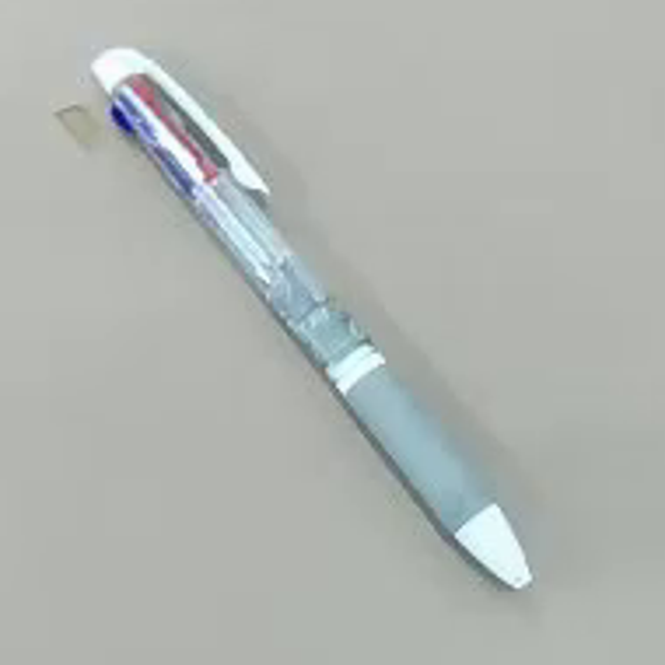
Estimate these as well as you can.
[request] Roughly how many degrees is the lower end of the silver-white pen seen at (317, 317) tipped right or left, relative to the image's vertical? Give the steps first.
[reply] Ends: lower (515, 591); upper (108, 50)
Result: 37 degrees right.
